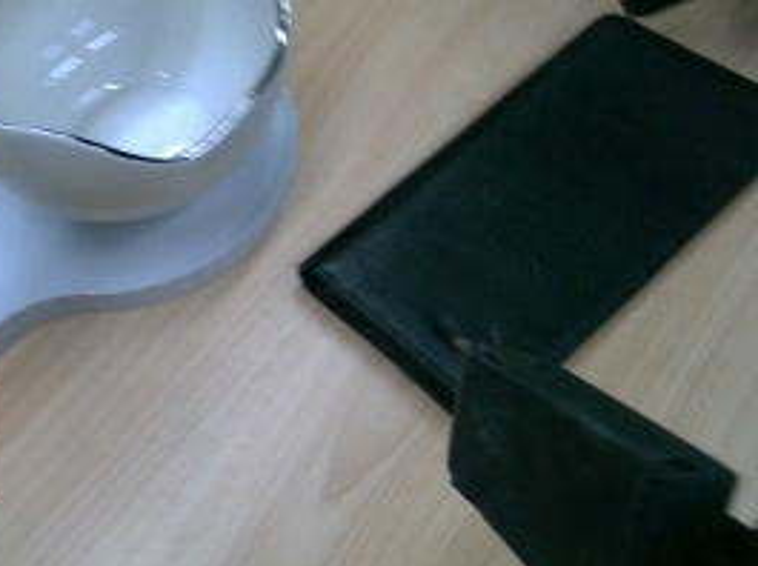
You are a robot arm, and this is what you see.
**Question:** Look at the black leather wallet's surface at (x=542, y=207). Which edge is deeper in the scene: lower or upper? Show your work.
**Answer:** Normal (right, down, forward): [0.20, -0.49, -0.85]
Result: upper

